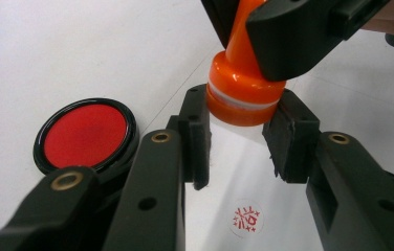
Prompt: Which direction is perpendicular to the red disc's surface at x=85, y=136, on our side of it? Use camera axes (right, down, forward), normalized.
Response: (-0.05, -0.57, -0.82)

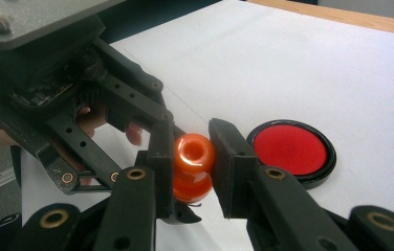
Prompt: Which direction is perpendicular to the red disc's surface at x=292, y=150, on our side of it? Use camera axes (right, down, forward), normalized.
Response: (-0.11, -0.72, -0.68)

